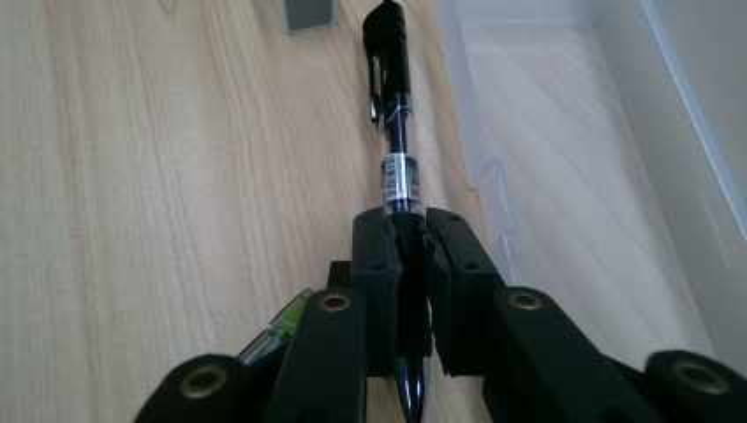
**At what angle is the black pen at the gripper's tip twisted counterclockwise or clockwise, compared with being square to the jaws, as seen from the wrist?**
Counterclockwise by 5°

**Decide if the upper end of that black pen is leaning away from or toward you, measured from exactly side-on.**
Away from me

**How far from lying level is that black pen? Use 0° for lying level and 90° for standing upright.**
0°

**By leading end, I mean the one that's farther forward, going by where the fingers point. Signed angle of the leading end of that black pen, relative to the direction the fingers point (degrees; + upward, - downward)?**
53

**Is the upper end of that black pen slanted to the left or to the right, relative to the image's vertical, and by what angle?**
To the left by 6°

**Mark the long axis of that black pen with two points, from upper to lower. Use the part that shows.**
381,1 and 425,420

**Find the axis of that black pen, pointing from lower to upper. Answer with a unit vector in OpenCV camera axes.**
(-0.07, -0.94, 0.33)

